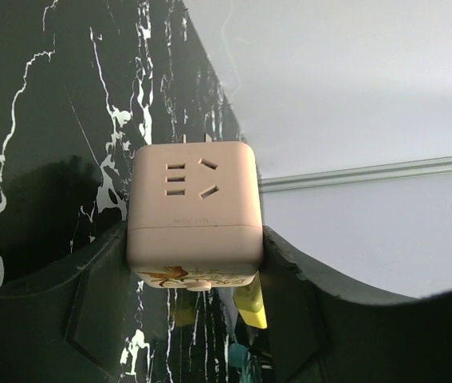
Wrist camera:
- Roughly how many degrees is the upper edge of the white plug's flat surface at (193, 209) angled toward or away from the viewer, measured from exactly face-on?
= away by 20 deg
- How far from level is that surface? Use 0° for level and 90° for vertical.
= 71 deg
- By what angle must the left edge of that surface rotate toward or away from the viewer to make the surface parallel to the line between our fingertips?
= turn it toward the viewer by 1 deg
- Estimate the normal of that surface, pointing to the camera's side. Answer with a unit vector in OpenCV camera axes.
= (0.06, -0.40, -0.91)
